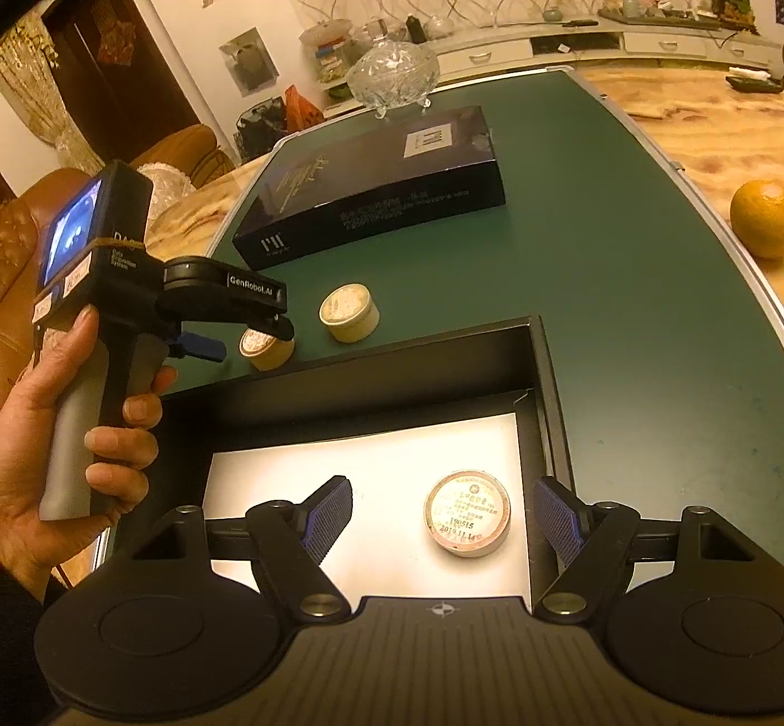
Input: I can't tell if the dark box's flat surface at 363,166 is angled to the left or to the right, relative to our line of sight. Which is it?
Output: left
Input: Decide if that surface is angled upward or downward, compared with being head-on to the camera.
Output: up
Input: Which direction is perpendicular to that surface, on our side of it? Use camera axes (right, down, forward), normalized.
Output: x=-0.35, y=-0.57, z=-0.75
